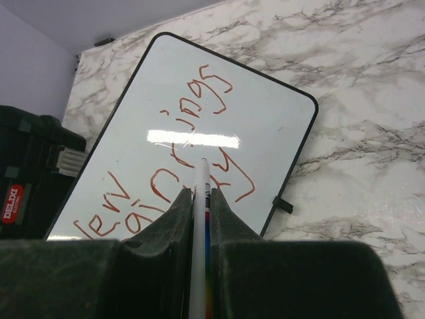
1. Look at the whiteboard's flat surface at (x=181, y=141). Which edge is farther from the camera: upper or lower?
Upper
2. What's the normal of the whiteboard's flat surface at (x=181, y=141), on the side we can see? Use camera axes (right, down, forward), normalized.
x=-0.05, y=-0.14, z=-0.99
